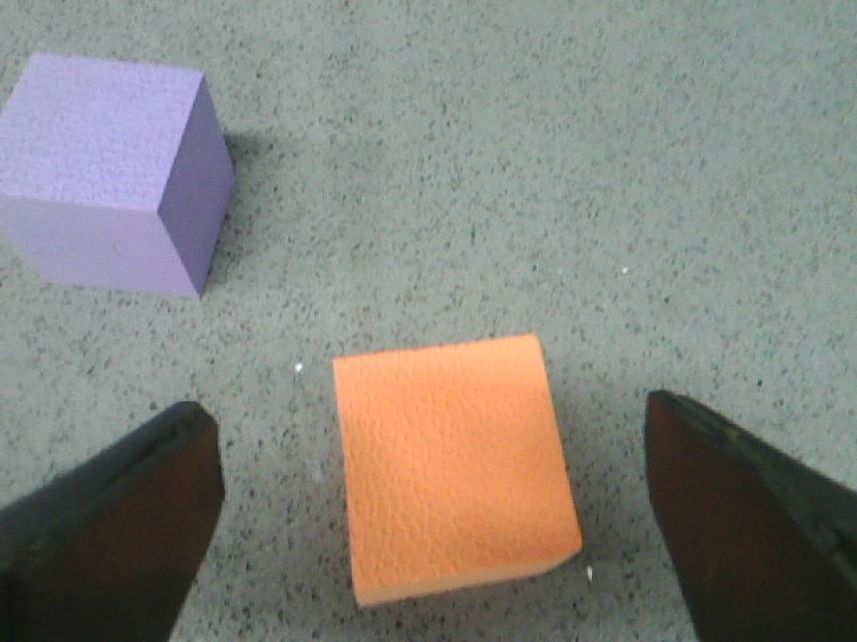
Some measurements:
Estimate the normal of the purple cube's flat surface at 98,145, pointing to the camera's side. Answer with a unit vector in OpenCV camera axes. x=0.06, y=-0.42, z=-0.91
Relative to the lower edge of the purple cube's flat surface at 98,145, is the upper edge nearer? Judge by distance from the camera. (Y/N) N
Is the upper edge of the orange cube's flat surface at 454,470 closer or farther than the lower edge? farther
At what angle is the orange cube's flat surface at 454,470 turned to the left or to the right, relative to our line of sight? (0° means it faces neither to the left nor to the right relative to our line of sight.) 6° right
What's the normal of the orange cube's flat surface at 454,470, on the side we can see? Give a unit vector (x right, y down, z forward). x=0.07, y=-0.41, z=-0.91
